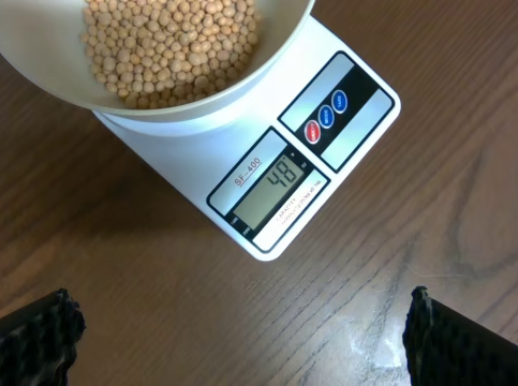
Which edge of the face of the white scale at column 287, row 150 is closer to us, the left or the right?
left
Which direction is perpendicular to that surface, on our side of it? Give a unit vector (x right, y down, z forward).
x=0.12, y=-0.04, z=-0.99
